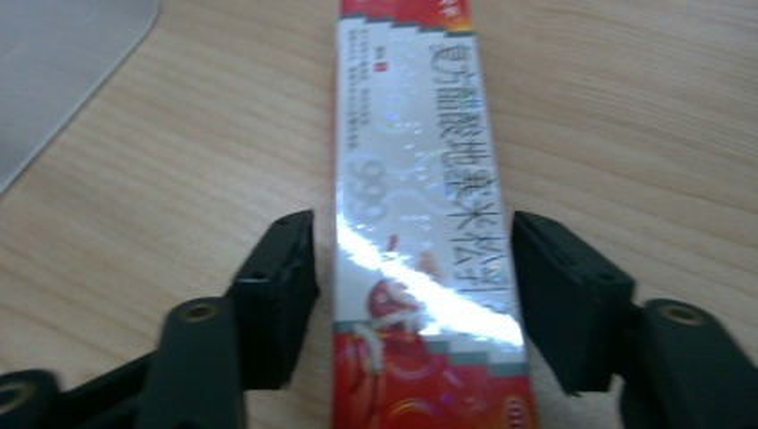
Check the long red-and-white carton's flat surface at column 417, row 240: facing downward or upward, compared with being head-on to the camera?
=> Up.
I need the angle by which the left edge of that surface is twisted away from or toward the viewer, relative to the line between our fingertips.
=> 2° away.
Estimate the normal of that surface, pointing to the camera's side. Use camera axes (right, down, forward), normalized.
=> (-0.02, -0.38, -0.92)
